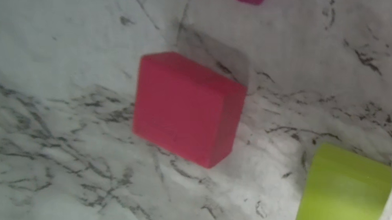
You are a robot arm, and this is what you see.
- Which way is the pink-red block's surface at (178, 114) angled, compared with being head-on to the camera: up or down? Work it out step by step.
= Normal (right, down, forward): (-0.59, 0.29, -0.75)
Result: Down
